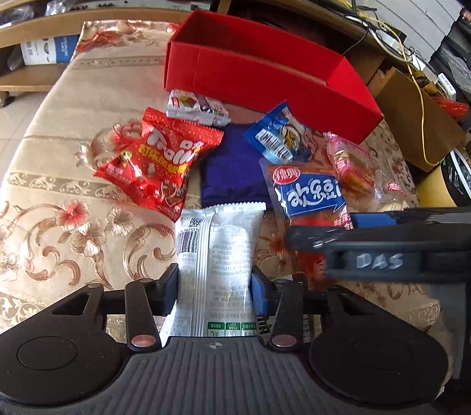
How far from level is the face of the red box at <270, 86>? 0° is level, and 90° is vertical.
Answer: 90 degrees
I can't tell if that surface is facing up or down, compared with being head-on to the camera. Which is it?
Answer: down
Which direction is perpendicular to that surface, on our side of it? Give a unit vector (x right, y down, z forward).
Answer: [-0.06, 0.87, -0.50]
